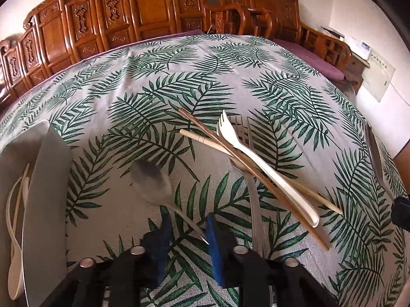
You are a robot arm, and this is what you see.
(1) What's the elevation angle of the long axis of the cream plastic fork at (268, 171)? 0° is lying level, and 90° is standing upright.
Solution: 2 degrees.
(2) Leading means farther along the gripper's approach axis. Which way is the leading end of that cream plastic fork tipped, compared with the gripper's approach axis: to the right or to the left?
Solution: Left.
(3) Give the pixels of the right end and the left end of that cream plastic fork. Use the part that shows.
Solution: (318, 224) and (213, 122)
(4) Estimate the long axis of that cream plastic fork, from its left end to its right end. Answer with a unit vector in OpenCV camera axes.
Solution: [0.66, 0.63, -0.41]
